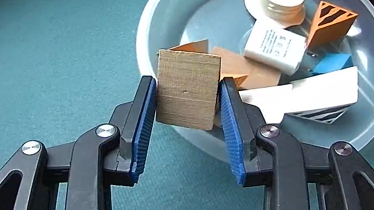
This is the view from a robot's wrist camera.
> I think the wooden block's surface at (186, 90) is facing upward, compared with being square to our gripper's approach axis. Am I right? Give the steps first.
Normal (right, down, forward): x=-0.23, y=0.35, z=-0.91
Fingers: x=-0.02, y=-0.58, z=0.82
Result: Yes.
